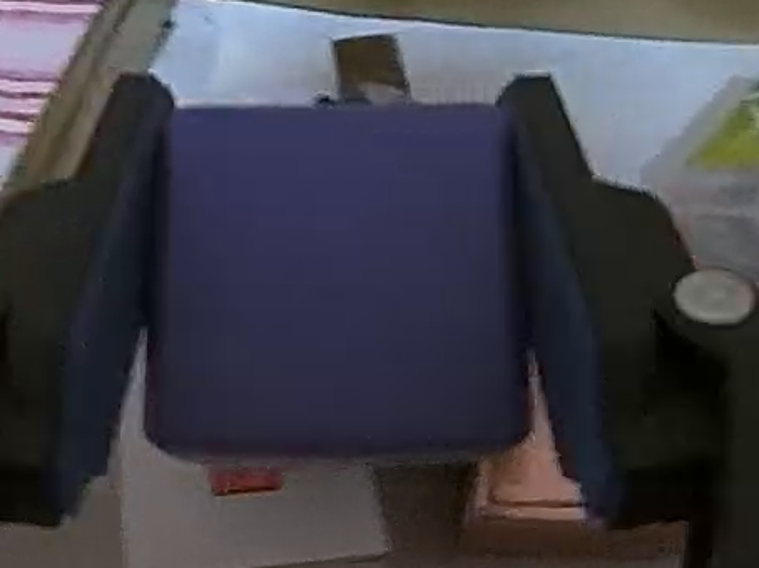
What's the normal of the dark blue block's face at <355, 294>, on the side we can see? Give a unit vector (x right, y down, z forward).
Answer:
(-0.01, -0.12, -0.99)
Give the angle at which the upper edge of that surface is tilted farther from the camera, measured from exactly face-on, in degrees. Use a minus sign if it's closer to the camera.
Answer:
6
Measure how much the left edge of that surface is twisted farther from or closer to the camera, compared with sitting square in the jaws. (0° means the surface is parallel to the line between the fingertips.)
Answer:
farther from the camera by 4°
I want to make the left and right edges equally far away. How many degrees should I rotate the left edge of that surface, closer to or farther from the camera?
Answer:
turn it closer to the camera by 2°
